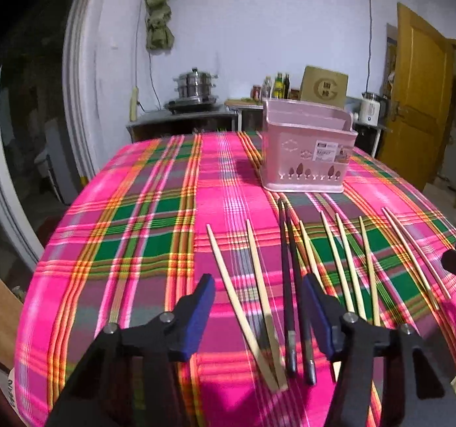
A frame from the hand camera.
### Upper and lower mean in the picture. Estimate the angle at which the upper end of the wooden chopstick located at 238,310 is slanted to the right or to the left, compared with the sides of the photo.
22 degrees to the left.

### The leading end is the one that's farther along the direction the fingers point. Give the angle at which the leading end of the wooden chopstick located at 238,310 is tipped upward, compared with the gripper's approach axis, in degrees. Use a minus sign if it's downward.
26

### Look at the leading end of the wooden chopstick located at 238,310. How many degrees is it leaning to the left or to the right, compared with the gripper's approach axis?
24 degrees to the left.

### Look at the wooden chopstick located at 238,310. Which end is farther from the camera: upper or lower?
The upper end.

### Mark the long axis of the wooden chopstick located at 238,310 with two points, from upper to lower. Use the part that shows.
207,224 and 275,392

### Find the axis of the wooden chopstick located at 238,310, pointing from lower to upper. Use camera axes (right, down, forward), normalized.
x=-0.27, y=-0.57, z=0.78

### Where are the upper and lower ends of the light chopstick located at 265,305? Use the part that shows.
247,219 and 284,390

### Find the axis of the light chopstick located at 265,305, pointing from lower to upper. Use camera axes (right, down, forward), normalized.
x=-0.05, y=-0.60, z=0.80

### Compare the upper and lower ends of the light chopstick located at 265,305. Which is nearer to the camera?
The lower end.

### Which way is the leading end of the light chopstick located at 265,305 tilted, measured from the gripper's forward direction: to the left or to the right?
To the left.

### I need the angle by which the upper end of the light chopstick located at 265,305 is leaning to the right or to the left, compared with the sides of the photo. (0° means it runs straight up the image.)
12 degrees to the left.

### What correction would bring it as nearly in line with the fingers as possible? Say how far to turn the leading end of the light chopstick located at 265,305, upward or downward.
Turn it 25 degrees downward.

